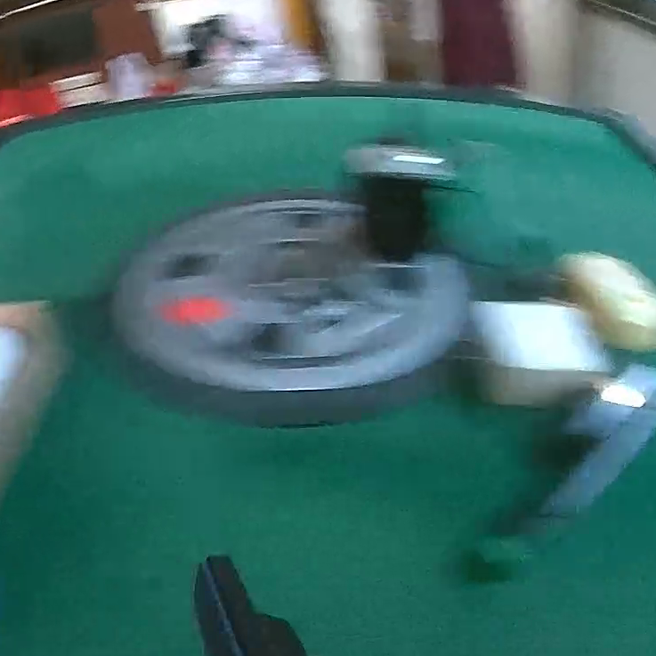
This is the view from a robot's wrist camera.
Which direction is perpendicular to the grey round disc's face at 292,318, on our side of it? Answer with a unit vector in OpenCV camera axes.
(0.00, -0.78, -0.63)
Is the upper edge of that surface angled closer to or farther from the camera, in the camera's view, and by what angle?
52° farther from the camera
